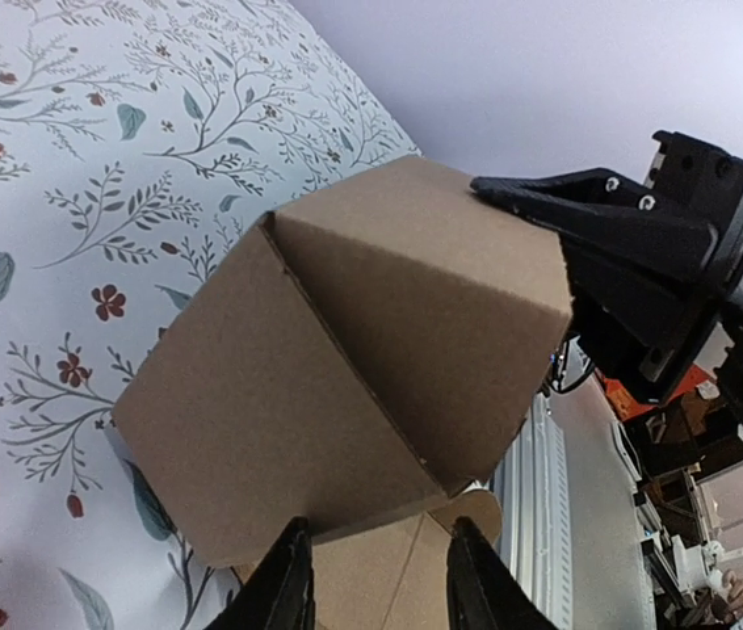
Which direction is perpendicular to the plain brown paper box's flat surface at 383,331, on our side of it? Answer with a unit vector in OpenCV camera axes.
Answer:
x=-0.30, y=0.28, z=-0.91
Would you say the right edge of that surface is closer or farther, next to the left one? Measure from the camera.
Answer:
Closer.
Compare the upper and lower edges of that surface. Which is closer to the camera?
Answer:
Upper.
